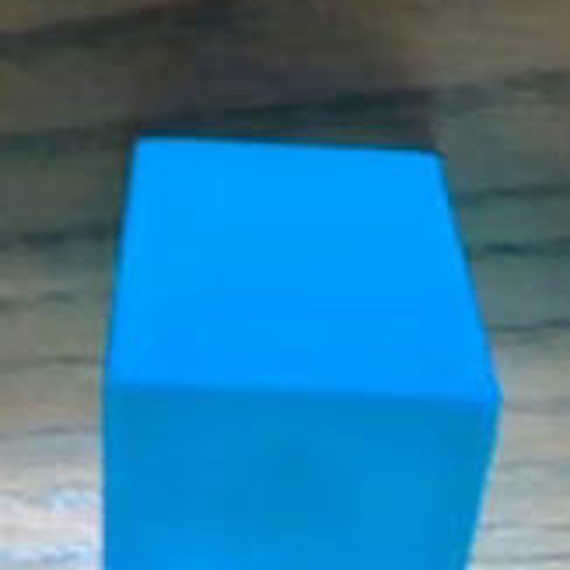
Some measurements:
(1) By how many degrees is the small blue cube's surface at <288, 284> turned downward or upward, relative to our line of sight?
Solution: 46 degrees upward
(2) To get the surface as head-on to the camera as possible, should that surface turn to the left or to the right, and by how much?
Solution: turn it 7 degrees to the left
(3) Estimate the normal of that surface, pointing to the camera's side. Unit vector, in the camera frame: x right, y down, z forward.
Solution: [0.08, -0.72, -0.69]
